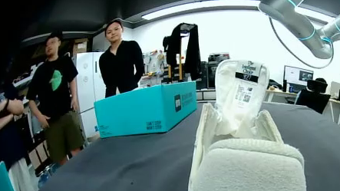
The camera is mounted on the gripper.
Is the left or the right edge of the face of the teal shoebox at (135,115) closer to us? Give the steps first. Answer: Normal (right, down, forward): x=-0.39, y=0.12, z=-0.92
Result: Right
